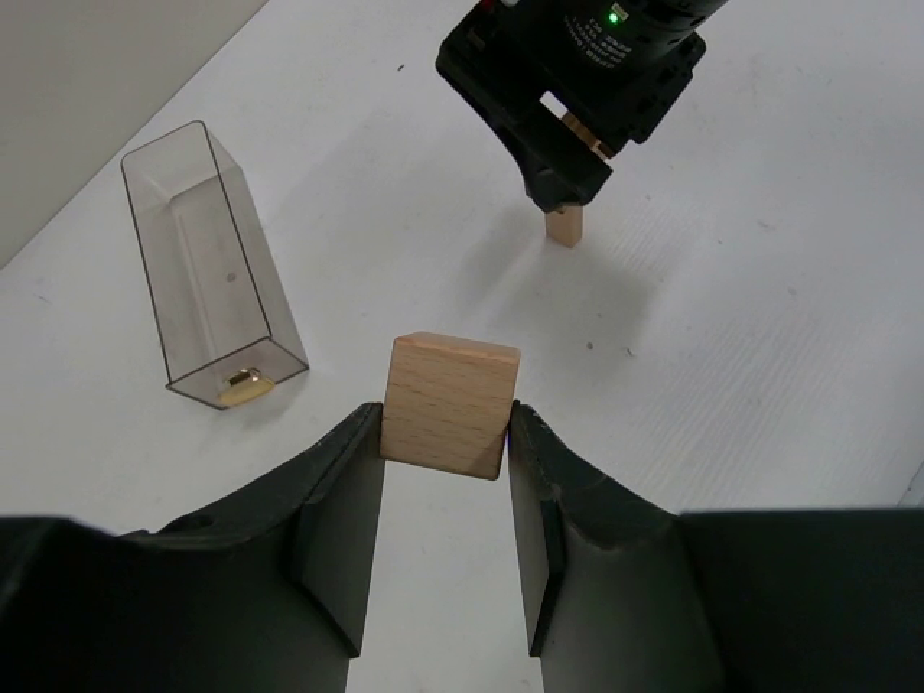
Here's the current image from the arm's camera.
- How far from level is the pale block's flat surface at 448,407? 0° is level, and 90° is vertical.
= 26°
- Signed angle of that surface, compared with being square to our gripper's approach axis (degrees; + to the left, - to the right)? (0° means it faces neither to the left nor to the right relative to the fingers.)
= 9
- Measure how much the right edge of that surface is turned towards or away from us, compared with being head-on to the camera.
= towards by 8°
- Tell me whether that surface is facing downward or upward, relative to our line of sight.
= down
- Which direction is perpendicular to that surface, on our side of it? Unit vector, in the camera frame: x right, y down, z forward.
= x=-0.12, y=0.09, z=-0.99
